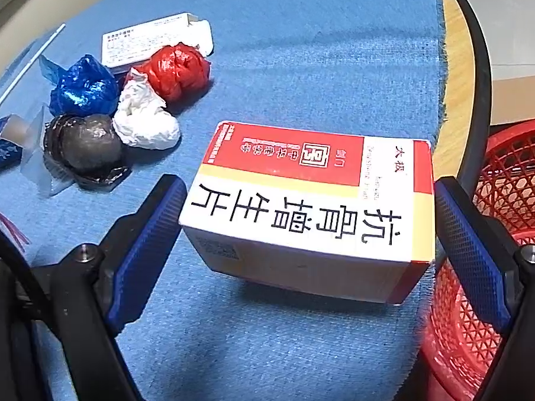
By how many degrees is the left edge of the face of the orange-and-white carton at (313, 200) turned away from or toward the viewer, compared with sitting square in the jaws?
Away from the viewer by 5 degrees

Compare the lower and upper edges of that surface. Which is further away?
The upper edge

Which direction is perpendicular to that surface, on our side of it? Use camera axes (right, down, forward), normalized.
x=-0.15, y=-0.47, z=-0.87

